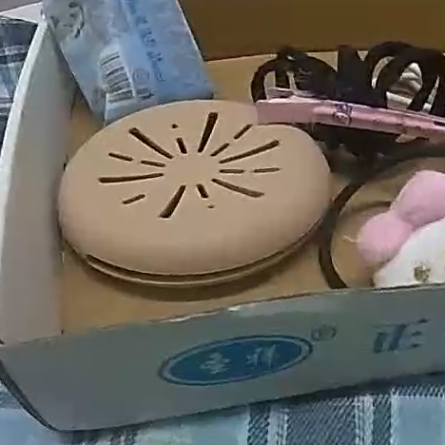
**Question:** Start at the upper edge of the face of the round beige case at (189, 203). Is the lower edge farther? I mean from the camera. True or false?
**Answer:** False

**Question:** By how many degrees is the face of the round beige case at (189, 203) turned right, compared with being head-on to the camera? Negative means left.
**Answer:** -4

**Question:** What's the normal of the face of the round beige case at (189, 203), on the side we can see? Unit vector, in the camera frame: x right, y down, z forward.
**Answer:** x=0.00, y=-0.74, z=-0.67

